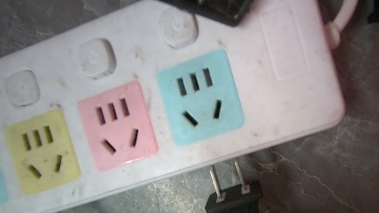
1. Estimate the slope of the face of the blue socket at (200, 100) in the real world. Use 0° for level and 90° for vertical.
0 degrees
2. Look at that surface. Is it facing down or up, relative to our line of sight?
up
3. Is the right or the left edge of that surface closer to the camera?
the right edge
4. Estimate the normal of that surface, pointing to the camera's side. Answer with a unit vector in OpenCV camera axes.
[-0.36, -0.11, -0.93]
